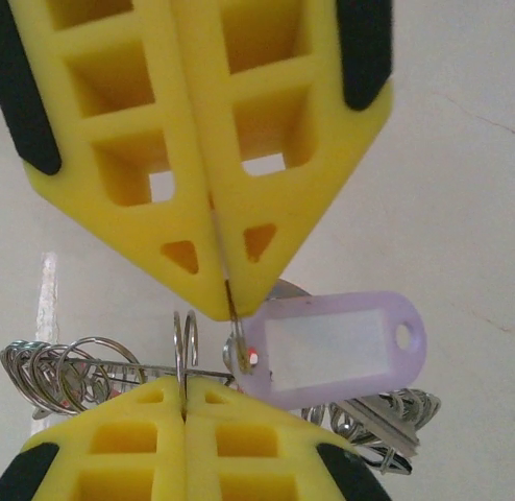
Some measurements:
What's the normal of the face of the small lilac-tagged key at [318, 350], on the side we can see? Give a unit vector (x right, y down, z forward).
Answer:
(0.24, -0.15, -0.96)
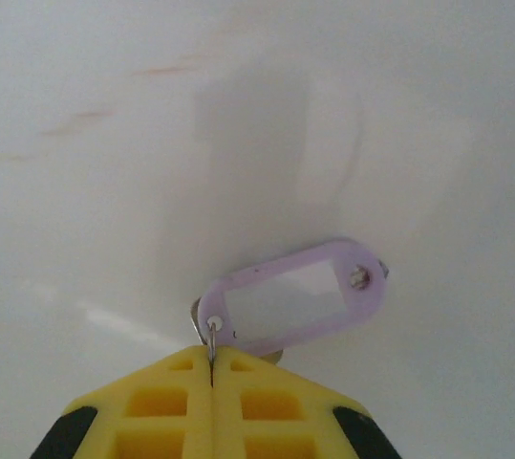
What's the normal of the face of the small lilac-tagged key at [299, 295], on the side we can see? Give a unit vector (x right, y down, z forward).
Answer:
(0.03, 0.22, -0.97)
